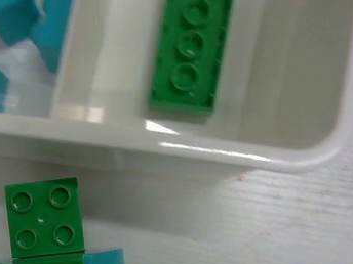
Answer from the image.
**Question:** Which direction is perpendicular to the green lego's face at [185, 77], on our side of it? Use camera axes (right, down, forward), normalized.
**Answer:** (0.09, -0.20, -0.98)

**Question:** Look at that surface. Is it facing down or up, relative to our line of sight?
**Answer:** up

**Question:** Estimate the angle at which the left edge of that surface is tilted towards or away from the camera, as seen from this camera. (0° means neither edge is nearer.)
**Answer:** towards by 6°

